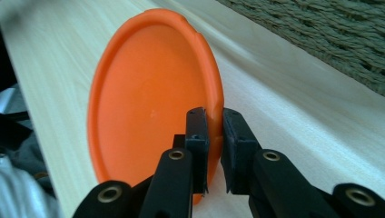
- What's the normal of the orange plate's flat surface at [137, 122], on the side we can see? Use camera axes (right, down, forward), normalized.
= x=-0.39, y=-0.22, z=-0.89
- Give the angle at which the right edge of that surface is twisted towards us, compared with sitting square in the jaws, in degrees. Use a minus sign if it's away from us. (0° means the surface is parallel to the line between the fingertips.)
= 23
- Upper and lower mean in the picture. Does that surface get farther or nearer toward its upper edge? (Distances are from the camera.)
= farther
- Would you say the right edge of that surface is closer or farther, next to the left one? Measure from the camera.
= closer
